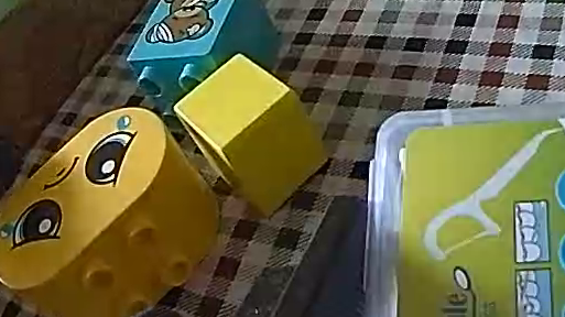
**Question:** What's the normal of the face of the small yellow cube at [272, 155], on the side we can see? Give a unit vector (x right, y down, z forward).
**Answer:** x=0.55, y=0.44, z=-0.71

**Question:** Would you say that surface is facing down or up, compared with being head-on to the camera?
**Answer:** down

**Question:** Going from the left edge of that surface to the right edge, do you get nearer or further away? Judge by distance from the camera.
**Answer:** further away

